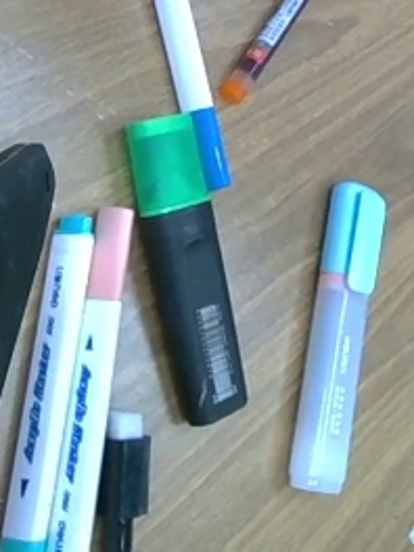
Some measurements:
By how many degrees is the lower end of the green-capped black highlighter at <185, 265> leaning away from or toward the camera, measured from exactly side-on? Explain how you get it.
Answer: Ends: lower <218, 421>; upper <155, 118>
Axis, upper to lower (right, down, forward): [0.22, 0.96, 0.16]
Result: 8° away
